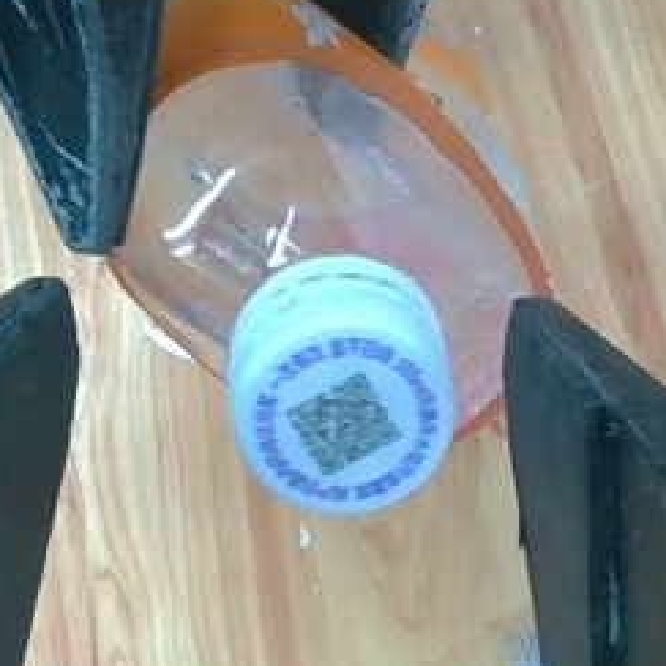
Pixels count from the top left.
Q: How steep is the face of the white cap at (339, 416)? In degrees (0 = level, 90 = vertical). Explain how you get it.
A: Normal (right, down, forward): [0.03, 0.50, -0.87]
Up: [0.08, -0.24, -0.97]
Result: 44 degrees.
